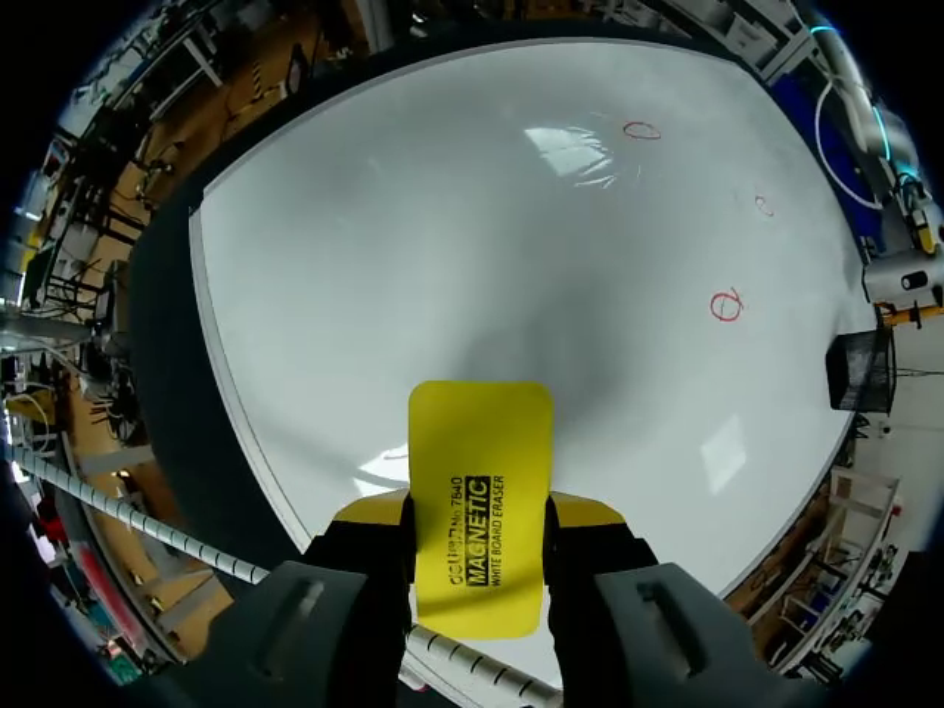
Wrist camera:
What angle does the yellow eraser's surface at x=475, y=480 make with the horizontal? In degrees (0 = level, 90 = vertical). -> 6°.
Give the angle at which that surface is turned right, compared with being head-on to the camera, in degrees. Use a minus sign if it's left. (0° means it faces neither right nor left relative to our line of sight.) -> 2
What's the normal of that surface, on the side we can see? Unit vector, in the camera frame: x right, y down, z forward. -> x=0.03, y=-0.17, z=-0.99
